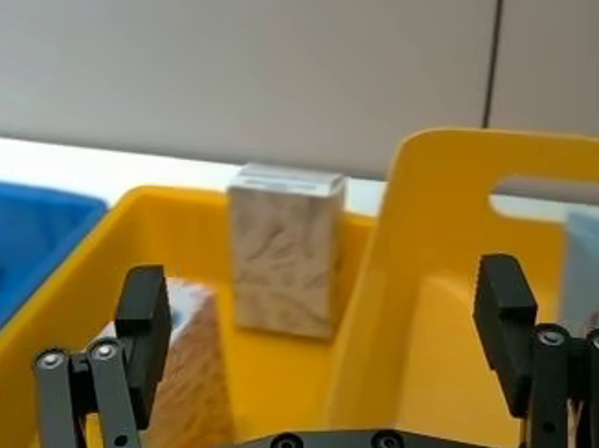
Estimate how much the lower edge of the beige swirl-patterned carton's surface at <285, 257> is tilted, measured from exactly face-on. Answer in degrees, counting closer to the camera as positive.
-31

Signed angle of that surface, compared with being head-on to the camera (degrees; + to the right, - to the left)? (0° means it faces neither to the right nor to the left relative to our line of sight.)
-18

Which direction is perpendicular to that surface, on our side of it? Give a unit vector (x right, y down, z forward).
(-0.25, 0.46, -0.85)

